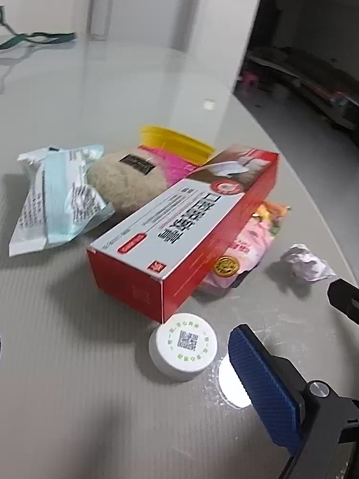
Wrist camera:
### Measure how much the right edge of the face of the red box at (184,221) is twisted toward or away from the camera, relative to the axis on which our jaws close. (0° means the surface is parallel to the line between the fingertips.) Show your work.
Normal (right, down, forward): [-0.01, -0.80, -0.59]
Line between the fingertips: [0.97, 0.01, 0.23]
Result: 8 deg toward the camera.

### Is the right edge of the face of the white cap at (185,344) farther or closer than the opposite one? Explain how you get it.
Normal (right, down, forward): [0.29, -0.67, -0.68]
Result: Farther.

